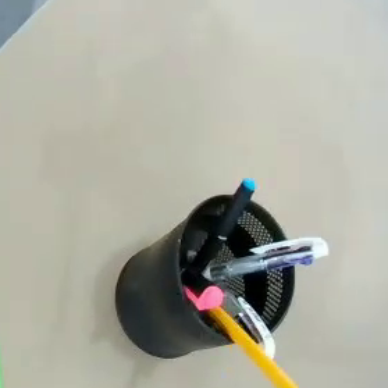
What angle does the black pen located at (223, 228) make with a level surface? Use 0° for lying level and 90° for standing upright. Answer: 52°.
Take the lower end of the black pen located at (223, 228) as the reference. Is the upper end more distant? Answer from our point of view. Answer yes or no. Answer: No.
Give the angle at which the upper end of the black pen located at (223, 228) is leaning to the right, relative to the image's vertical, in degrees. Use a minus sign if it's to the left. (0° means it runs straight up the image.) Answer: 33
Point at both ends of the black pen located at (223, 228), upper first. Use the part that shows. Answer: (252, 180) and (192, 275)
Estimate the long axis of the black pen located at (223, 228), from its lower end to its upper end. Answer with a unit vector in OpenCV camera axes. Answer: [0.49, -0.81, -0.33]
